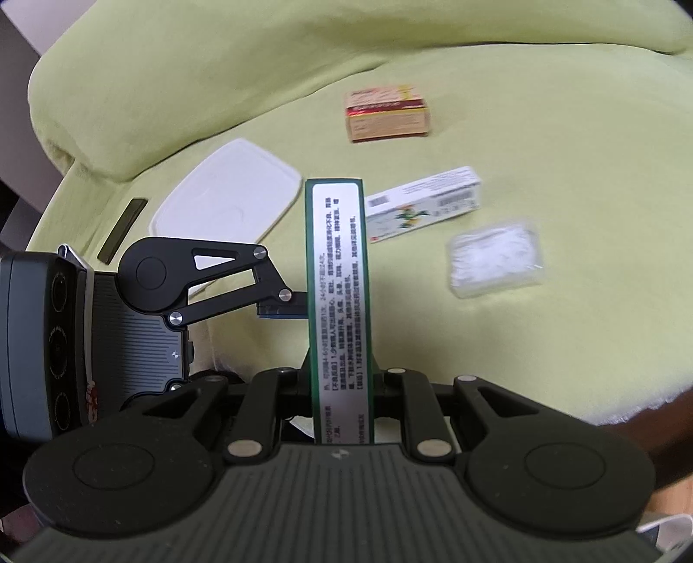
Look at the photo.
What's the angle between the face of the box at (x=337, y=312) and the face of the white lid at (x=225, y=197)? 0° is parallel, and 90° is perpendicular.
31°
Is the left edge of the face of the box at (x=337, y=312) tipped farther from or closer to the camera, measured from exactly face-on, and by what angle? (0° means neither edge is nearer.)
3° closer
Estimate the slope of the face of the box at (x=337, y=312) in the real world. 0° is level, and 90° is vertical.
31°
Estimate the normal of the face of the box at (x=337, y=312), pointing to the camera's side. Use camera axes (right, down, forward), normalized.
[0.08, -0.12, -0.99]
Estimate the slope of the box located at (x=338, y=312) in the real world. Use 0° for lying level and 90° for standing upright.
20°
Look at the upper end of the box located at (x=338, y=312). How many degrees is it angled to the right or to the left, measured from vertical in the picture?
2° left
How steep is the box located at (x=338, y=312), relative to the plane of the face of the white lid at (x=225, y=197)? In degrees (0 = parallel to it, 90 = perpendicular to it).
20°
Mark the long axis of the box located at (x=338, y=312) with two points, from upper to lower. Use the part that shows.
(x=334, y=178) and (x=343, y=445)
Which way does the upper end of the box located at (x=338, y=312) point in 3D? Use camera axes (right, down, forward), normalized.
[-0.04, -0.99, 0.12]
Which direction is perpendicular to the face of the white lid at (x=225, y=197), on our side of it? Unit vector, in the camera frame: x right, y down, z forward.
[-0.34, -0.42, -0.84]
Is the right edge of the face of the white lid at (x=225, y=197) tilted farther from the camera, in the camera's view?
no
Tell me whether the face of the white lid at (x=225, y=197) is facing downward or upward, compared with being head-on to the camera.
up
